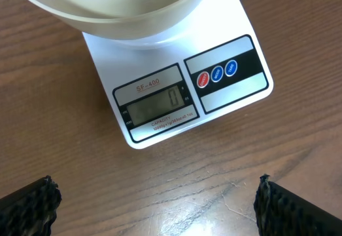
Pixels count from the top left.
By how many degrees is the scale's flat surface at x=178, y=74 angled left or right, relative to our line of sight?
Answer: right by 6 deg
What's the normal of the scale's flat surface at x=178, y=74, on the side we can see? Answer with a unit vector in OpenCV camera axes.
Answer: [0.07, 0.02, -1.00]
